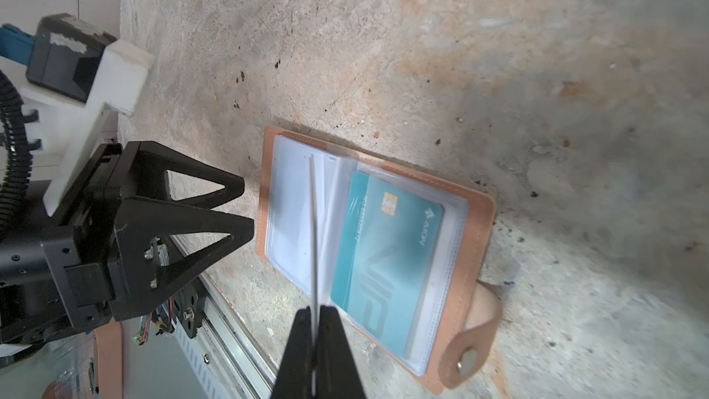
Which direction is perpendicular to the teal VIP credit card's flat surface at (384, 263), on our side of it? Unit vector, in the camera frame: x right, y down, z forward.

x=-0.57, y=0.18, z=-0.80

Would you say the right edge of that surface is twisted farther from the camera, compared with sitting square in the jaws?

No

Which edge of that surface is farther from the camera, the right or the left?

The left edge

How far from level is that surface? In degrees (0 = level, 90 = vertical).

0 deg

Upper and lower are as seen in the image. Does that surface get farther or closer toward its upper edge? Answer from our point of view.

Closer

